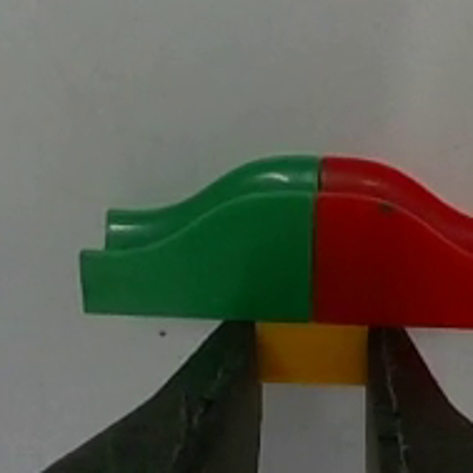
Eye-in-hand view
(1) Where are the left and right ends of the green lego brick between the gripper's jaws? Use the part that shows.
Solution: (105,243) and (317,154)
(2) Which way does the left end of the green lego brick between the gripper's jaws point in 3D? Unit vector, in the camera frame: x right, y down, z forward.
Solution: x=-0.88, y=0.36, z=0.32
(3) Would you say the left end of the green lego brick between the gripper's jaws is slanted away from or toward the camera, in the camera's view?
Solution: away from the camera
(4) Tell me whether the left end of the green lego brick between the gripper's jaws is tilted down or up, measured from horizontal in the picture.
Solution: down
